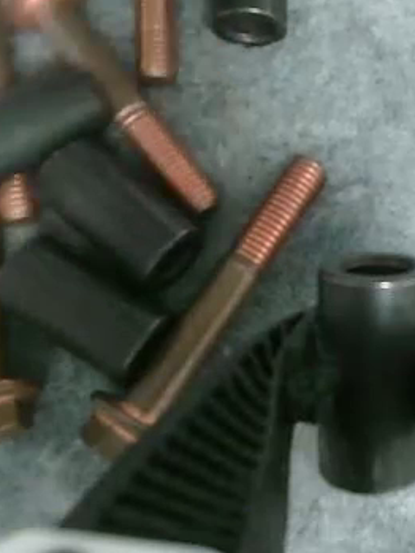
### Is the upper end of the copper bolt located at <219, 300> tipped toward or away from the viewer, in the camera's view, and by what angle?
Away by 2°

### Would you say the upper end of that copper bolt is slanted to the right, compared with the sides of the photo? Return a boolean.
True

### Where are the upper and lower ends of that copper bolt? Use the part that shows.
<316, 161> and <108, 458>

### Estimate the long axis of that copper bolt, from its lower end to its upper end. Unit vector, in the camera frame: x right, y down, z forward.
(0.56, -0.83, 0.05)

